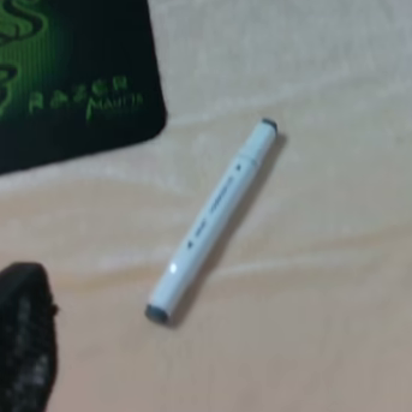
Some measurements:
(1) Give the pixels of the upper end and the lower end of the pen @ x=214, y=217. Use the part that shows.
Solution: x=272, y=120 and x=151, y=320
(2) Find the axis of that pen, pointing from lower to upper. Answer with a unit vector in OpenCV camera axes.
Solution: [0.48, -0.78, 0.41]
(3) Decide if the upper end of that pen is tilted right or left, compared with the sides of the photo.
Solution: right
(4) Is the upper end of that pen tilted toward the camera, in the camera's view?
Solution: no
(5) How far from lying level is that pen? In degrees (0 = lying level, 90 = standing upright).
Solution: 0 deg
